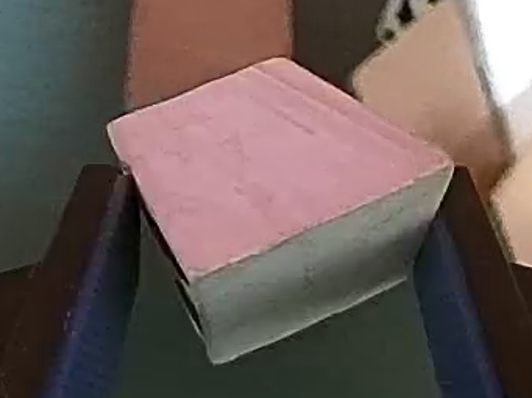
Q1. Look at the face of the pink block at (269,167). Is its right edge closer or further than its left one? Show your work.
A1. Normal (right, down, forward): (-0.15, -0.70, -0.70)
Result: closer

